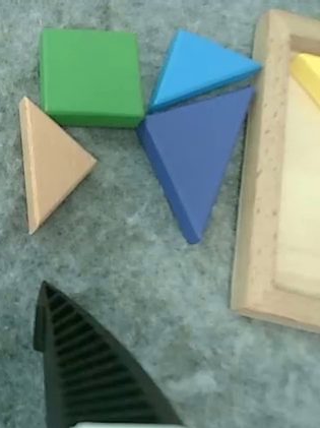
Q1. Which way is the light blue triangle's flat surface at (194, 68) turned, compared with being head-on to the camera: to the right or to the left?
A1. To the right.

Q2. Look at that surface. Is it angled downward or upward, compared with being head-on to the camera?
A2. Upward.

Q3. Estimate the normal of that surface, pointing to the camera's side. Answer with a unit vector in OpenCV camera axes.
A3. x=0.41, y=-0.27, z=-0.87

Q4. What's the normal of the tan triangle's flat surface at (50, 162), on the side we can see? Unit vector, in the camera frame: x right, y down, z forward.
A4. x=0.46, y=-0.29, z=-0.84

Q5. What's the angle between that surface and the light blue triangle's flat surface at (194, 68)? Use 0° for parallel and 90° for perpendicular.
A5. 4 deg.

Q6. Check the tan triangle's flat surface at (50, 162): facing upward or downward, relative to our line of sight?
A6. Upward.

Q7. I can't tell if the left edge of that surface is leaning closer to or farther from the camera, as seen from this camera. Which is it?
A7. Closer to the camera.

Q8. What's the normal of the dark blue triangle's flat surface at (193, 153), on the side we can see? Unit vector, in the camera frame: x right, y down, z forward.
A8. x=0.41, y=-0.30, z=-0.86

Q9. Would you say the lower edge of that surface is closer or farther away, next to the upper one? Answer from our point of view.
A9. Closer.

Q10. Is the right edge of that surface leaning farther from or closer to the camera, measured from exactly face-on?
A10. Farther from the camera.

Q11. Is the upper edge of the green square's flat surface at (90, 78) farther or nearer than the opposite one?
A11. Farther.

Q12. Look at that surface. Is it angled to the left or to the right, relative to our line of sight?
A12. To the right.

